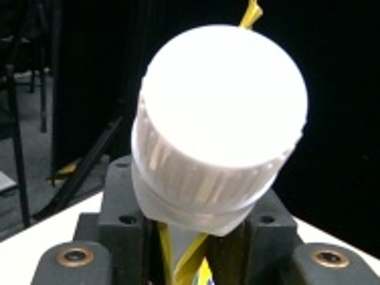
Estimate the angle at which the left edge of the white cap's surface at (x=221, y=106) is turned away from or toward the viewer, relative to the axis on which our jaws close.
1 deg away from the viewer.
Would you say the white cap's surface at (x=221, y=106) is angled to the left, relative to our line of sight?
No.
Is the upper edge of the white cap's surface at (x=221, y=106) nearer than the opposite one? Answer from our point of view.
No.
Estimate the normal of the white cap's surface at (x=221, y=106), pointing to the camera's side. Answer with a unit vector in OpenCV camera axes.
(0.07, -0.34, -0.94)
